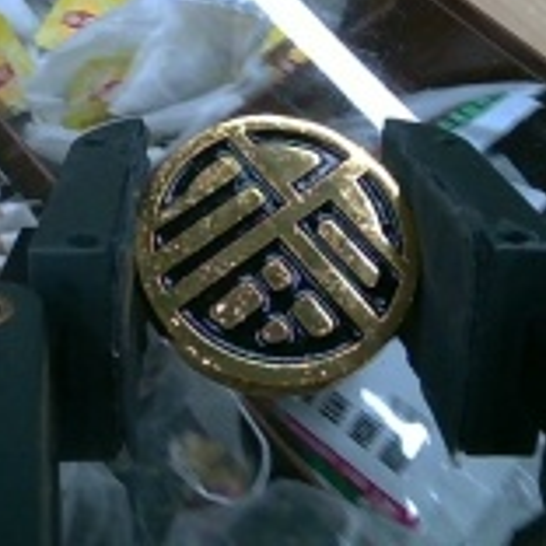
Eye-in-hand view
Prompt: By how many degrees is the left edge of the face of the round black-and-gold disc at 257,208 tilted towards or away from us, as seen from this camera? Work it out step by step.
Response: Normal (right, down, forward): x=0.06, y=-0.29, z=-0.96
Result: towards us by 2°

